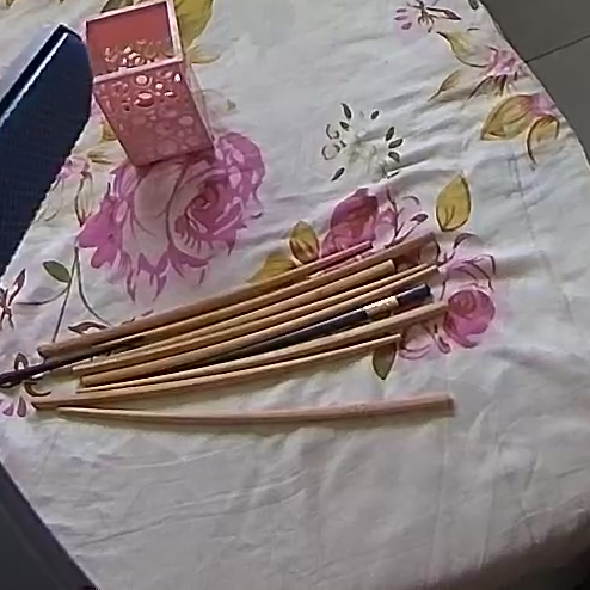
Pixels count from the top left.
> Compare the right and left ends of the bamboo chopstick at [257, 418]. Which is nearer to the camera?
the right end
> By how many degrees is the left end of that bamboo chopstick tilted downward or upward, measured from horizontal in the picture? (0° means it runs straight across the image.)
downward by 1°
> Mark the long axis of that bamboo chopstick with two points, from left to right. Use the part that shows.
[60, 410] and [453, 400]
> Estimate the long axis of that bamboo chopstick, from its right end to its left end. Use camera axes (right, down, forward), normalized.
x=-0.97, y=0.11, z=0.20
